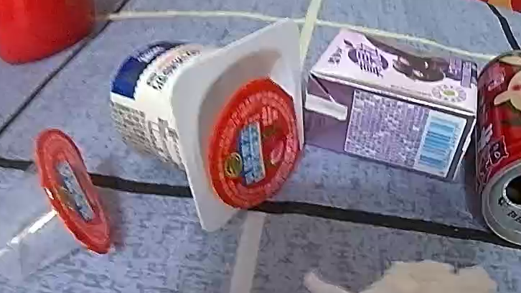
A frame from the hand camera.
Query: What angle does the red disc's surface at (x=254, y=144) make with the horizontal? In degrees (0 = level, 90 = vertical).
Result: 76 deg
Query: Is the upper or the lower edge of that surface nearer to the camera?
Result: upper
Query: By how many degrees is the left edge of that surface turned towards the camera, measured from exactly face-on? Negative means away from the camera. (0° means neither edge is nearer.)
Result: 48
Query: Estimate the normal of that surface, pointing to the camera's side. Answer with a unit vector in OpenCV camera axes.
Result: x=0.74, y=0.19, z=-0.65
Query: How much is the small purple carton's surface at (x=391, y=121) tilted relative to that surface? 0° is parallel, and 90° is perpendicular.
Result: 74 deg
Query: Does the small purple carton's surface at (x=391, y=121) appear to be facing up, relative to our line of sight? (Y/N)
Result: N
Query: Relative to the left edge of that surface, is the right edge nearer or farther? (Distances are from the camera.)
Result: nearer
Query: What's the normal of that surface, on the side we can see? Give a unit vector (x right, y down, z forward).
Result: x=-0.40, y=0.55, z=-0.73
